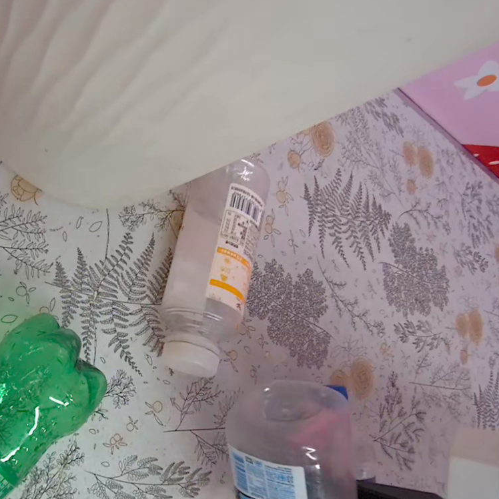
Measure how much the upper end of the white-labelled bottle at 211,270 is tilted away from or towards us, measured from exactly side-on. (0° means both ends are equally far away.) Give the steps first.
Ends: upper 241,158; lower 184,374
Axis, lower to upper (right, down, forward): x=0.21, y=-0.91, z=0.37
Result: Away from us by 19°.
